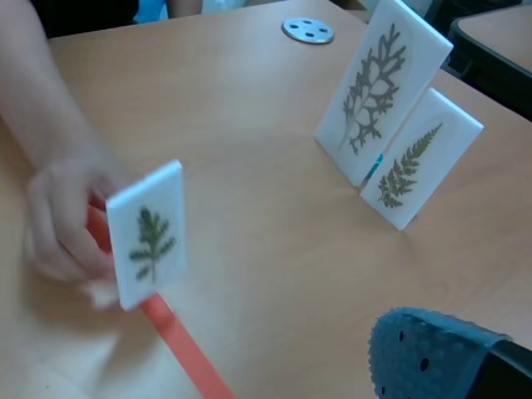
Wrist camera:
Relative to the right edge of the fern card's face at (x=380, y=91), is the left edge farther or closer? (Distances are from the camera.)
Farther.

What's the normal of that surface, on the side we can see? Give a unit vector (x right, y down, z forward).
[-0.82, 0.04, -0.57]

